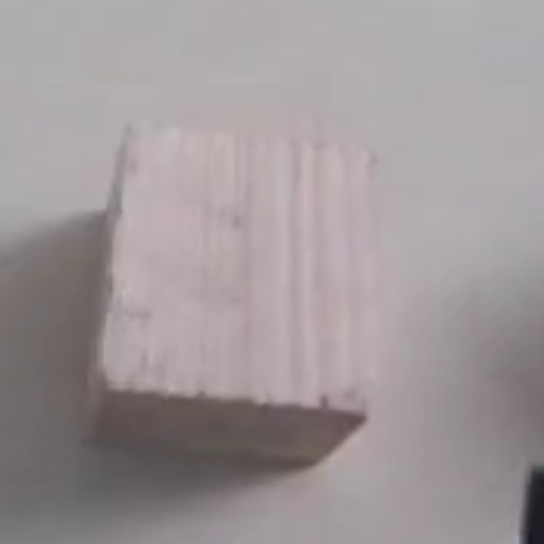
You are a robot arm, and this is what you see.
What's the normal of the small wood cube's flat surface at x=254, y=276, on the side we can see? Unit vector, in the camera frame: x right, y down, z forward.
x=0.19, y=-0.32, z=-0.93
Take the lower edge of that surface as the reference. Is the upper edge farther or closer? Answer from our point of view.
Farther.
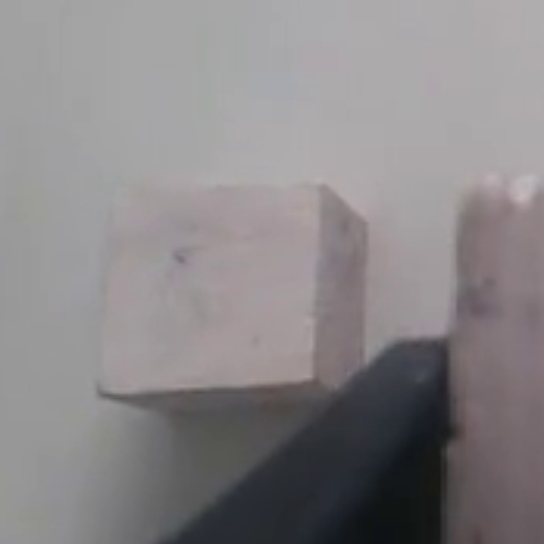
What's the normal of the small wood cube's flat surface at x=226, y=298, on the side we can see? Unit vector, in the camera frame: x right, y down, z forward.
x=-0.28, y=-0.18, z=-0.94
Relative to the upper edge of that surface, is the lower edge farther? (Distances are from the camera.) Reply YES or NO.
NO
